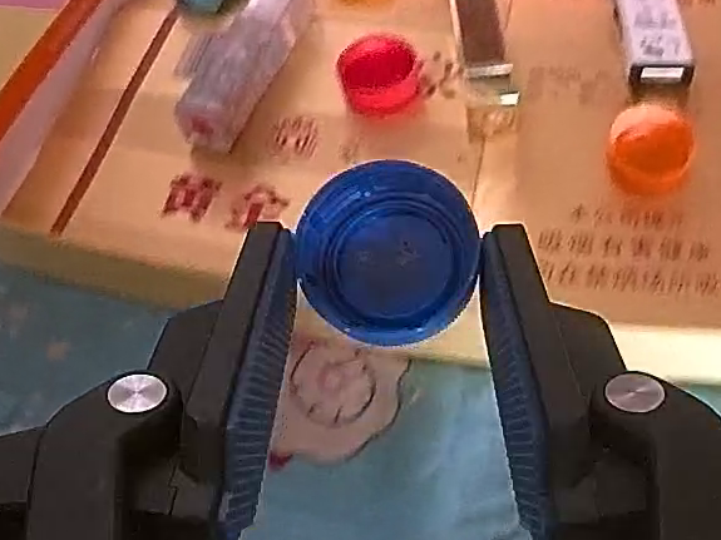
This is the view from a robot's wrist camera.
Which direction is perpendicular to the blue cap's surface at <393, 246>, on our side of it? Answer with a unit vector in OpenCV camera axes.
x=-0.17, y=0.03, z=-0.99
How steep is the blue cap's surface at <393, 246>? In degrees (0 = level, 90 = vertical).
35°.
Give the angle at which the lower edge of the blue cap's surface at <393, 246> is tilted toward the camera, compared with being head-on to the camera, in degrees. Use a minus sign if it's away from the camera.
0
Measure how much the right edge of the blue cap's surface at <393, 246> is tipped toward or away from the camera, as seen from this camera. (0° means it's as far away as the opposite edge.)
7° toward the camera.
